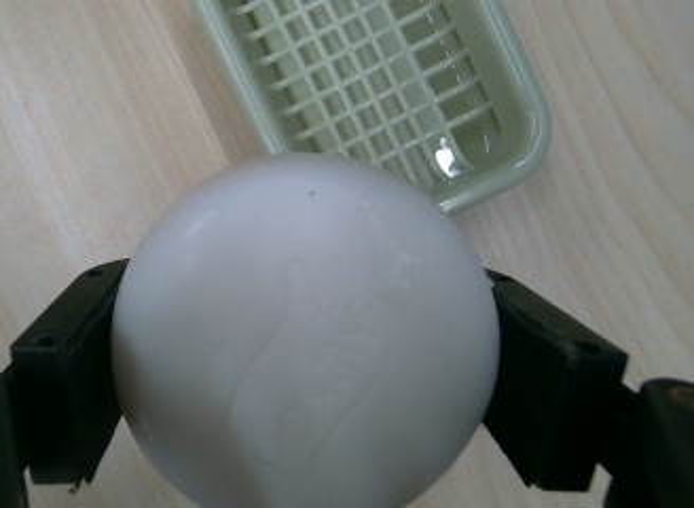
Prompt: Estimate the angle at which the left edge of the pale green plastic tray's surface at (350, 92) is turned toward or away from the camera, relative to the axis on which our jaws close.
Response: 4° away from the camera

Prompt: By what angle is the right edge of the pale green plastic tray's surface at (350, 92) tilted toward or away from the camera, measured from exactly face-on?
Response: 9° away from the camera

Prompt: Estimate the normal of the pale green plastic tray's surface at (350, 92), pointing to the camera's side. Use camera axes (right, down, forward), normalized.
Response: [0.15, 0.13, -0.98]

